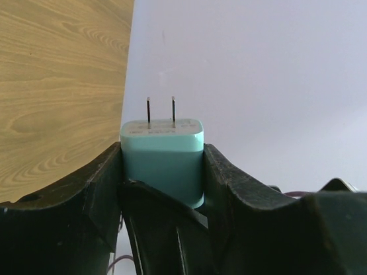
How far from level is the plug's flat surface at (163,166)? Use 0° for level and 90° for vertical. 78 deg
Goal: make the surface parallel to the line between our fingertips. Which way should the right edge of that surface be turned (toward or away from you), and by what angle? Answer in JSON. {"turn": "toward", "degrees": 1}
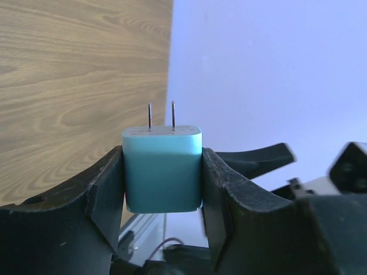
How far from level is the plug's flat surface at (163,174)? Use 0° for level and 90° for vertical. 68 deg
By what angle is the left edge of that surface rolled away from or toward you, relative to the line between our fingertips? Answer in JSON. {"direction": "toward", "degrees": 2}
